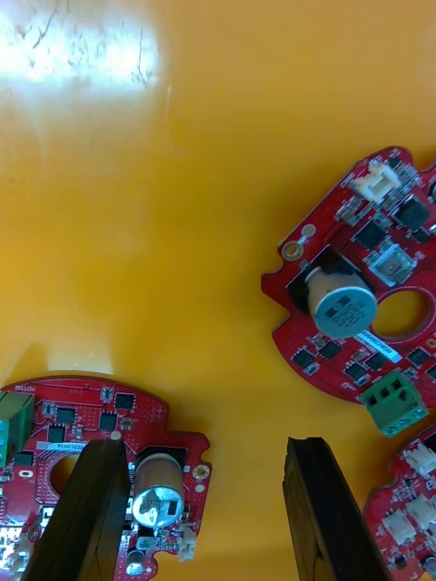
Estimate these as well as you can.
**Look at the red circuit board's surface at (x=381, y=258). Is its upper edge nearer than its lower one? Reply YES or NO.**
YES

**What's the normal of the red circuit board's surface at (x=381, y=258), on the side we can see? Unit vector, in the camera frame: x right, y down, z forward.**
[0.01, 0.51, -0.86]

